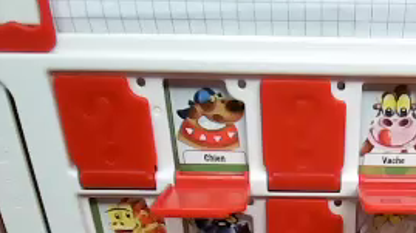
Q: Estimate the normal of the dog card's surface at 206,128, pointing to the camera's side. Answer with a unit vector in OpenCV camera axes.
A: x=-0.17, y=0.23, z=-0.96
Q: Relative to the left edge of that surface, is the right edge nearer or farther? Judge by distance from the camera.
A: nearer
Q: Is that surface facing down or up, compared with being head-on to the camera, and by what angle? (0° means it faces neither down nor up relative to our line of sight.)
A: 15 degrees down
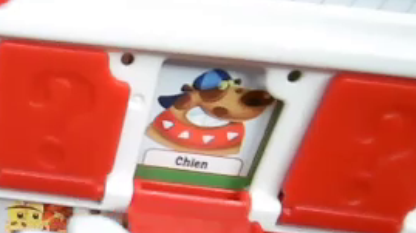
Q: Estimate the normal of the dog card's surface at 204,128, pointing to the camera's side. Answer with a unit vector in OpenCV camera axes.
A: x=0.15, y=0.48, z=-0.86
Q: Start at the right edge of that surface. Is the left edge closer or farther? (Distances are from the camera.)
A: closer
